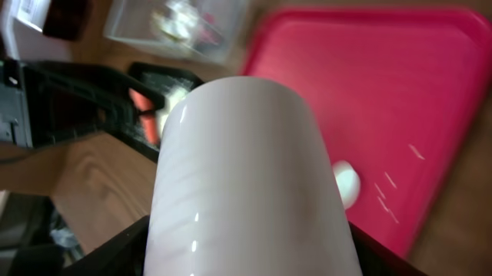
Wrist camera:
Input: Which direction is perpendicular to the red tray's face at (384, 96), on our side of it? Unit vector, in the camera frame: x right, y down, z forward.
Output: (-0.57, -0.20, -0.79)
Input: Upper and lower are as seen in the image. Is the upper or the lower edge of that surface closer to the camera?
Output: lower
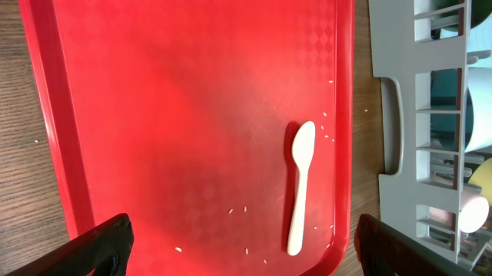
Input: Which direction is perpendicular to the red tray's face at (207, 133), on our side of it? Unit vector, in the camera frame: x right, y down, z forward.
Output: (0.54, 0.12, -0.83)
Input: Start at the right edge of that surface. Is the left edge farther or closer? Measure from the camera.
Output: closer
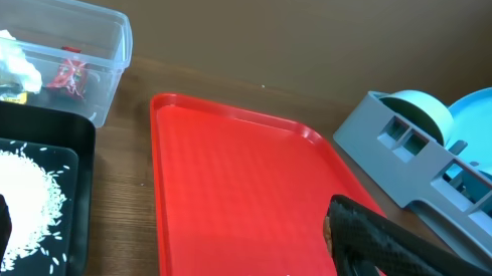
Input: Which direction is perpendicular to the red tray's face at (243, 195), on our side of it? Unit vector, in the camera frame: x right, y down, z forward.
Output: (0.41, -0.77, -0.49)
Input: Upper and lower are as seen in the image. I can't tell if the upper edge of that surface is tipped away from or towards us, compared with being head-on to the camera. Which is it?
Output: away
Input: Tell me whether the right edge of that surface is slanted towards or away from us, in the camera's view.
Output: away
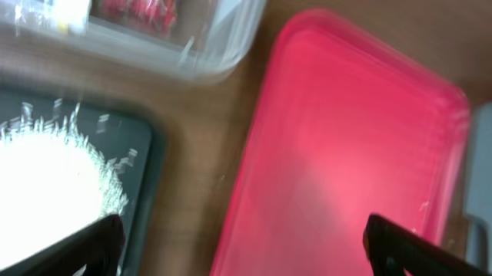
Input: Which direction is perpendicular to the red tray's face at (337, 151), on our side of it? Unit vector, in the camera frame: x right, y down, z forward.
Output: (0.35, 0.05, -0.94)
